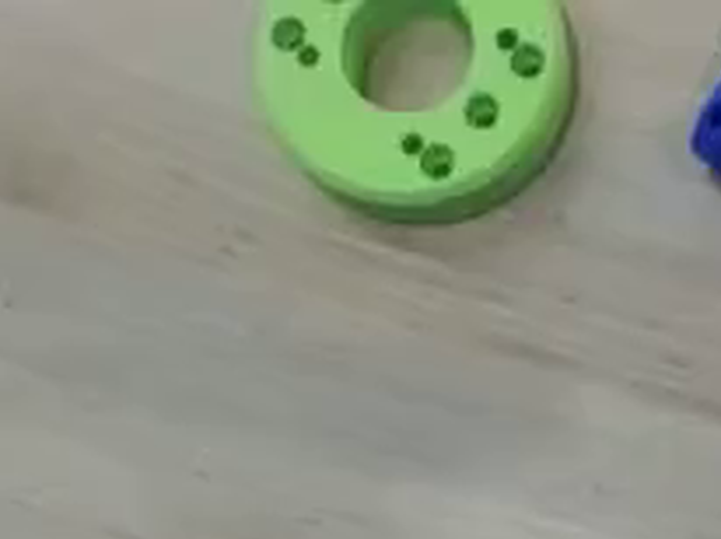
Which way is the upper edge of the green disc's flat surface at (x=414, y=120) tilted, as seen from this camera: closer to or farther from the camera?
Farther
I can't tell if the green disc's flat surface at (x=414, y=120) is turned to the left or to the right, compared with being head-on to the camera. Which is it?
Left
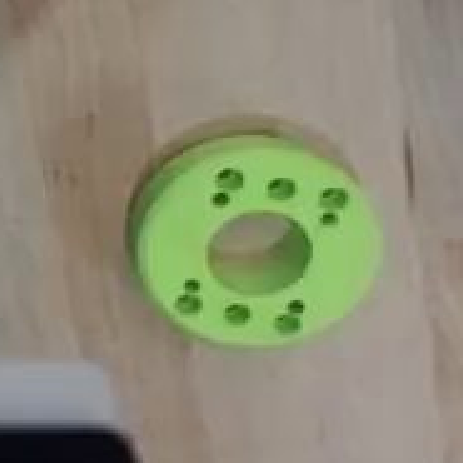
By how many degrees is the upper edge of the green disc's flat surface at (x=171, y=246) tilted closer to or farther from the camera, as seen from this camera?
Closer by 28°
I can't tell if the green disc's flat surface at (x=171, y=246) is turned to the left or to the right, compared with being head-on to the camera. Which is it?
Right
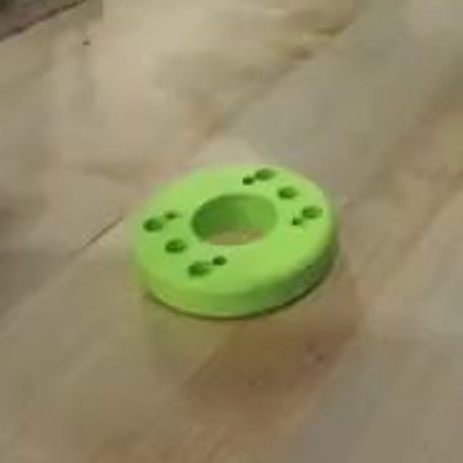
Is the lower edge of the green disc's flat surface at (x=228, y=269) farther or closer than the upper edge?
Closer
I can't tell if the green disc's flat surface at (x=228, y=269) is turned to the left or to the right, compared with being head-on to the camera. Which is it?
Left
